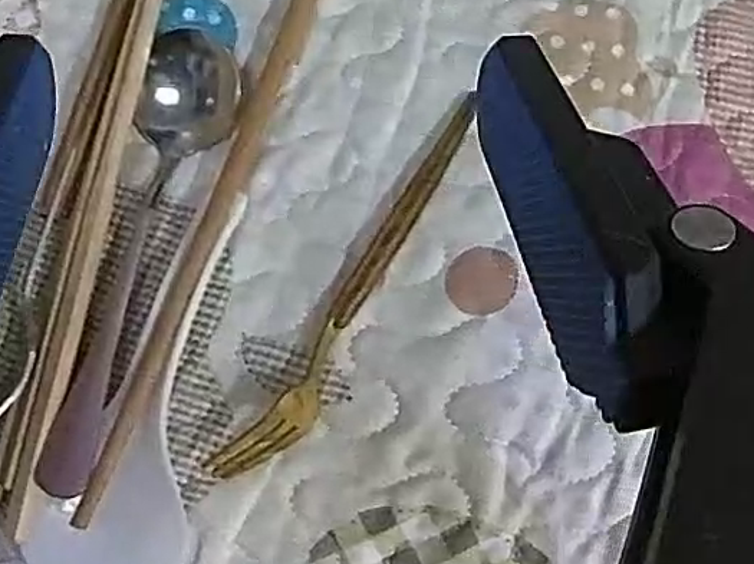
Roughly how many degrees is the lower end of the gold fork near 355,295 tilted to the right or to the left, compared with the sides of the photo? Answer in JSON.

{"direction": "left", "degrees": 30}

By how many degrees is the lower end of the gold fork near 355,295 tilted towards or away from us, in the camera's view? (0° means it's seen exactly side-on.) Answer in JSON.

{"direction": "towards", "degrees": 8}

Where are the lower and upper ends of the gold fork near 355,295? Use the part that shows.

233,490 and 465,91

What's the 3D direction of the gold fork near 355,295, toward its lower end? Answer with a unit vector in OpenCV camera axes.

(-0.46, 0.87, -0.16)

